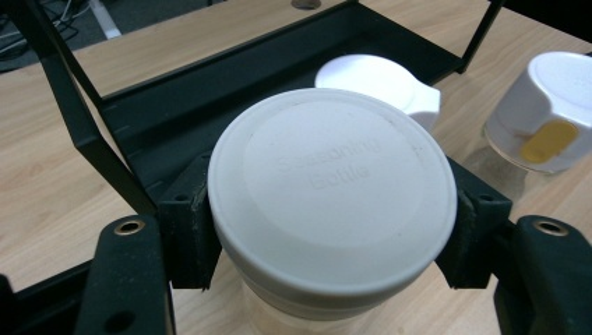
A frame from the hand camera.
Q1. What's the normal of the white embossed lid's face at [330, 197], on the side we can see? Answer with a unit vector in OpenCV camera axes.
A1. (0.04, -0.60, -0.80)

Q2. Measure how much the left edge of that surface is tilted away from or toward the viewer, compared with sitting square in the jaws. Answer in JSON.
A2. {"direction": "toward", "degrees": 2}

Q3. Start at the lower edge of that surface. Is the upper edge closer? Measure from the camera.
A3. no

